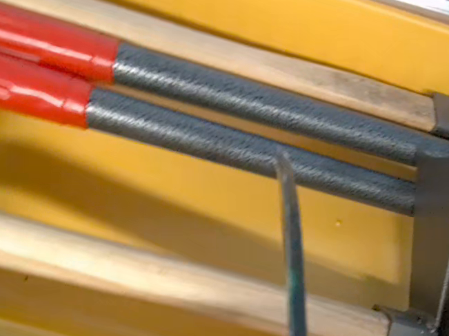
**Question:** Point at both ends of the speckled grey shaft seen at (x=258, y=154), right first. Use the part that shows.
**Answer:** (x=416, y=200) and (x=87, y=104)

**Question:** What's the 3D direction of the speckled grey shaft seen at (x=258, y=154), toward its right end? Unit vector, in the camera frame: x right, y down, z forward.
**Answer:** [0.97, 0.24, 0.10]

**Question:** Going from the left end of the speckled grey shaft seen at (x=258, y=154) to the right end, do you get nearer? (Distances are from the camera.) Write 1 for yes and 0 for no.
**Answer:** 0

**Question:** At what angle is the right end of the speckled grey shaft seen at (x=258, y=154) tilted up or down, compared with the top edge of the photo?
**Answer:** down by 16 degrees

